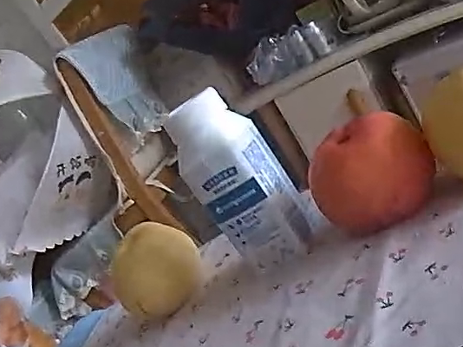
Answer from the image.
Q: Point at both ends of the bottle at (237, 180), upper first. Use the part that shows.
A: (186, 101) and (291, 261)
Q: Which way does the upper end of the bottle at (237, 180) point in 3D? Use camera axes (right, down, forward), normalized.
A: (-0.55, -0.82, -0.14)
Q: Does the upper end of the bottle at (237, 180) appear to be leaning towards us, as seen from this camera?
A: Yes
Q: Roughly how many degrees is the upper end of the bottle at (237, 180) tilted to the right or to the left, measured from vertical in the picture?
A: To the left by 33 degrees
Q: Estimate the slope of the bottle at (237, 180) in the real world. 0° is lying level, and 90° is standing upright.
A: 85 degrees
